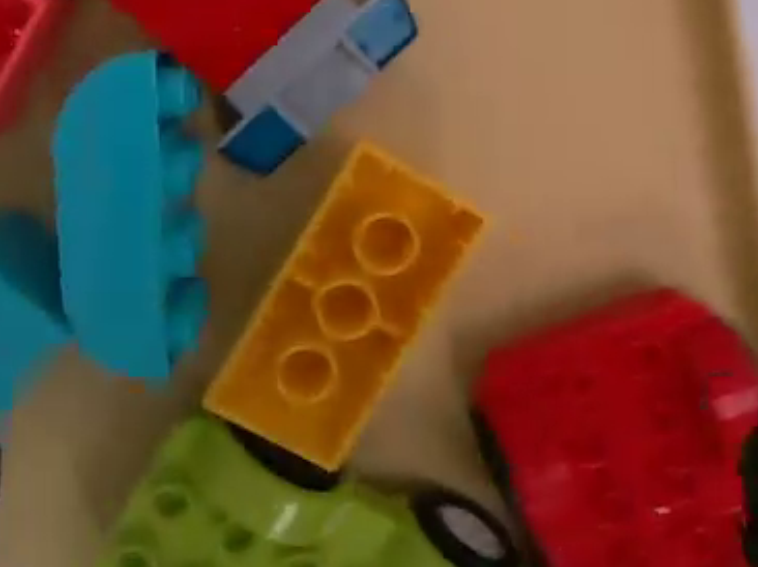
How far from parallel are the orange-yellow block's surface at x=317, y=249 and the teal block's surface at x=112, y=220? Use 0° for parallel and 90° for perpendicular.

1 degree

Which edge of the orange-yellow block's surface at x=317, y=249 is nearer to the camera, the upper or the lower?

the upper edge

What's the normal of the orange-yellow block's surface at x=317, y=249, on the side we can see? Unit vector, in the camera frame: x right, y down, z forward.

(0.07, 0.33, -0.94)

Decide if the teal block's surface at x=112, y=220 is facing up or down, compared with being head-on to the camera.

down

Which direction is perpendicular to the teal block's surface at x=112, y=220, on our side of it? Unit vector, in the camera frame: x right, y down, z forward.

(0.07, 0.32, -0.94)

